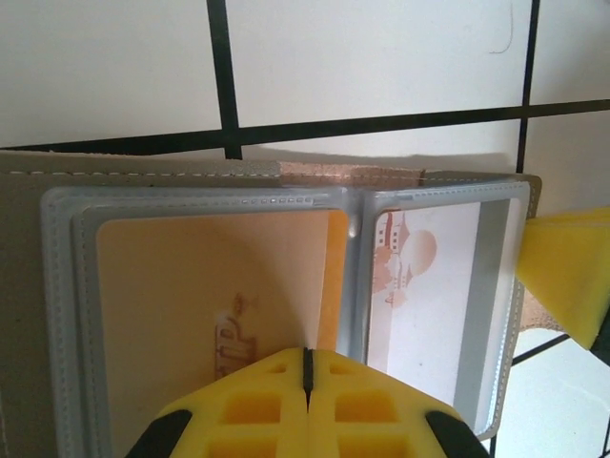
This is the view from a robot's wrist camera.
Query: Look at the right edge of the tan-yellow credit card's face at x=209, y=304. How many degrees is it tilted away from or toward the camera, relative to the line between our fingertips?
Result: Away by 26 degrees.
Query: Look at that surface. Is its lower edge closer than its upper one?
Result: No.
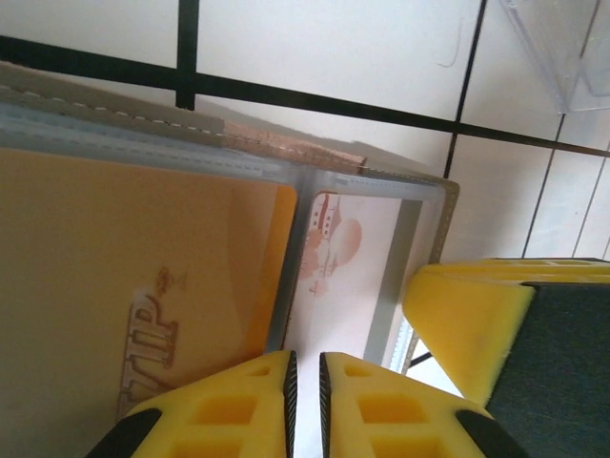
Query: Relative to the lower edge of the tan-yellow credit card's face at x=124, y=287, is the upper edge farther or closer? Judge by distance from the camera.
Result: Closer.
